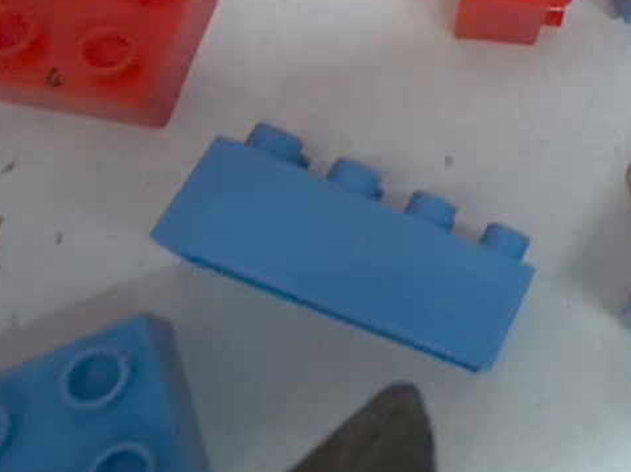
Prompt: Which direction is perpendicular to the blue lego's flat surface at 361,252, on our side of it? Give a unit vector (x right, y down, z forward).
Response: (-0.10, -0.12, -0.99)

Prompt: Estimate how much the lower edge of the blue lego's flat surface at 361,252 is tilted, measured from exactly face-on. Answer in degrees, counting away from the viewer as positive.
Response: -6

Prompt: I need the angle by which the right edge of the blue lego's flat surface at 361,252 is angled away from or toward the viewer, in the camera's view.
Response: 4 degrees toward the viewer

